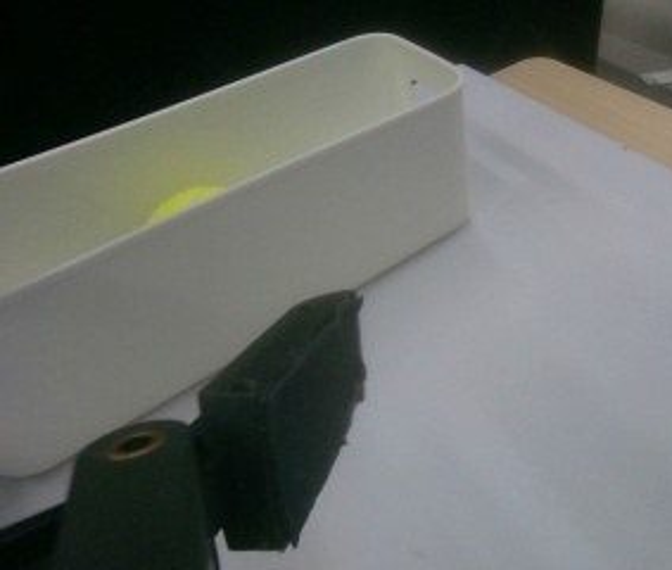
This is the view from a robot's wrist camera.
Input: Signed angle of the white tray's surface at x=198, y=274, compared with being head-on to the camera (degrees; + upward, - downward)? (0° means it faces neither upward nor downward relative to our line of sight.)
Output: -35
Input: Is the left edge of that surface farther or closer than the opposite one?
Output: Closer
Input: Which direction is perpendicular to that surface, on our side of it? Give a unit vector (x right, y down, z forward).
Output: (0.45, 0.57, -0.69)
